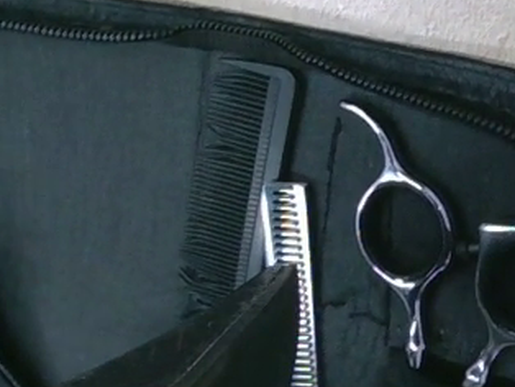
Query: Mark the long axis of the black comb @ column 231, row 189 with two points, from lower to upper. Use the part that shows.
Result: column 198, row 318 and column 263, row 64
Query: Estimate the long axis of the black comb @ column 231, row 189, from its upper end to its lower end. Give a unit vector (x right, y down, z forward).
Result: x=-0.23, y=0.89, z=0.39
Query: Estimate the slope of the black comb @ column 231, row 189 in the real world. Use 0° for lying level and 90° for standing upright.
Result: 2 degrees
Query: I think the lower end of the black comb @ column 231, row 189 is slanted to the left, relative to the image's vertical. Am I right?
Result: yes
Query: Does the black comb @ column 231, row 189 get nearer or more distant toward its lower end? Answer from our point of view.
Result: more distant
